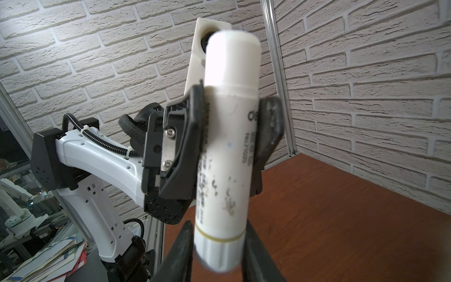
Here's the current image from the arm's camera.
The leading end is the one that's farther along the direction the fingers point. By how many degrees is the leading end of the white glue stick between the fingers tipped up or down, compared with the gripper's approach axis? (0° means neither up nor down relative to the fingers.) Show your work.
Ends: upper (234,30); lower (218,272)
Axis, lower to upper (right, down, forward): x=0.07, y=-0.98, z=-0.16
Fingers: x=-0.06, y=-0.47, z=0.88
Result: 72 deg up
